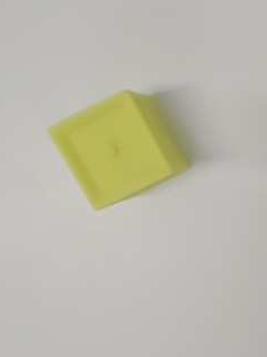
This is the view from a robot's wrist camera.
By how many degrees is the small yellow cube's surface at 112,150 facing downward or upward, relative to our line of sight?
down by 2 degrees

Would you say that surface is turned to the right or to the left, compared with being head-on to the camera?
left

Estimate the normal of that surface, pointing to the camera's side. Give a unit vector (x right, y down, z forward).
[-0.31, 0.07, -0.95]

